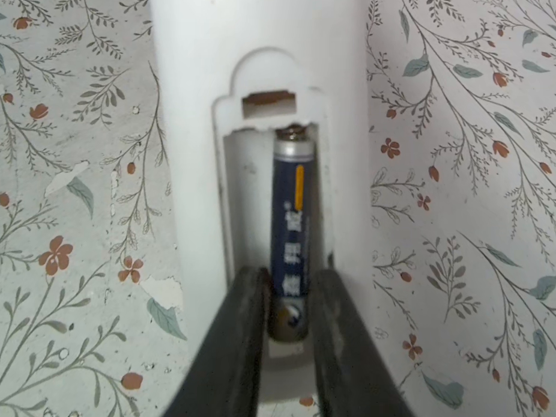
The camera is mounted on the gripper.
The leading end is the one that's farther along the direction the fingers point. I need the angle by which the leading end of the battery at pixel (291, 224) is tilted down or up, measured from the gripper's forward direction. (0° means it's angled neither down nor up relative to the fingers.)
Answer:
Up by 68 degrees
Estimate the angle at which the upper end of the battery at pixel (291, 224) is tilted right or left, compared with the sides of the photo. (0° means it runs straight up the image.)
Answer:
Right by 2 degrees
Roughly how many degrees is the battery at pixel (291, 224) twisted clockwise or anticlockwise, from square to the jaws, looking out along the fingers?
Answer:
Clockwise by 2 degrees
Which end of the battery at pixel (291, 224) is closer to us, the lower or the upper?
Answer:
The upper end
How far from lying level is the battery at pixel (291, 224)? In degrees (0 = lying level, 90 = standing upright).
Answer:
39 degrees
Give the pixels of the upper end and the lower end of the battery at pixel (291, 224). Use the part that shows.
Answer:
(293, 125) and (287, 341)
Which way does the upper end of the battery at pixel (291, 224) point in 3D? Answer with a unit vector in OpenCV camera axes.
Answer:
x=0.02, y=-0.92, z=-0.40
